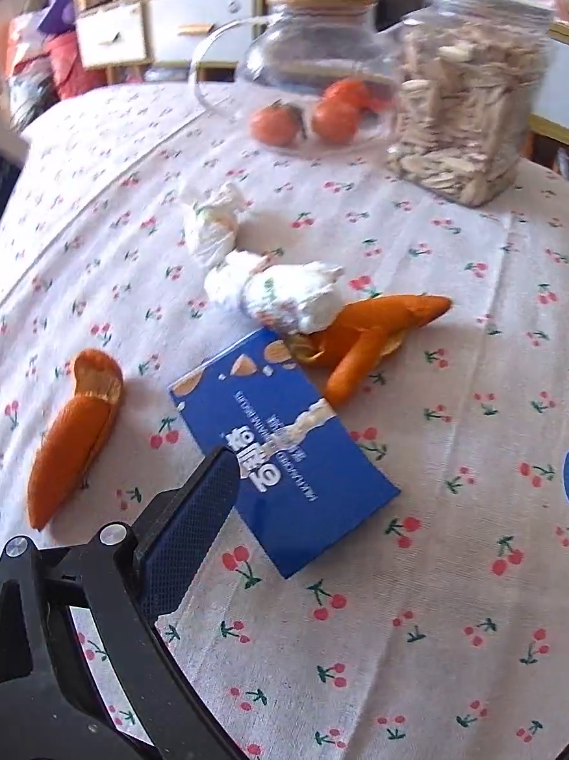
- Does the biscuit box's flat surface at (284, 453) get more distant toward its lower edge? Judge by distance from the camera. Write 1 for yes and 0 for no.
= 0
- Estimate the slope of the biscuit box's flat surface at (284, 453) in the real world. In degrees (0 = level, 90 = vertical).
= 0 deg
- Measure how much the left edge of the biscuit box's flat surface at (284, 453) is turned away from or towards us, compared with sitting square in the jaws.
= 8 deg towards
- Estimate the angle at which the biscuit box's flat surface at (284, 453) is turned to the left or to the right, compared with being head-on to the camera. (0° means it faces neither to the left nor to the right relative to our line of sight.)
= 7 deg left
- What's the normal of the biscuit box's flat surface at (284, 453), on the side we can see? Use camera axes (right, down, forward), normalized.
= x=-0.11, y=-0.46, z=-0.88
